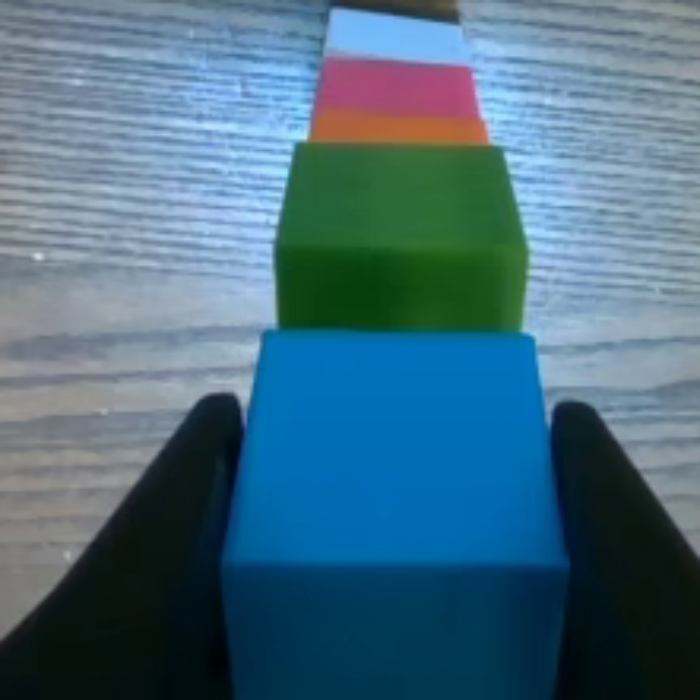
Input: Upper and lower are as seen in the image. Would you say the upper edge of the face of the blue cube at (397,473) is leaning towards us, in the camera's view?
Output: Nope.
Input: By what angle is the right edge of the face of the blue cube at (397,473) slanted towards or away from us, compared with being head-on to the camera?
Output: 2 degrees away.
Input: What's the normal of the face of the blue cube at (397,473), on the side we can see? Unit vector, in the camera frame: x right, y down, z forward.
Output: [0.00, -0.71, -0.70]
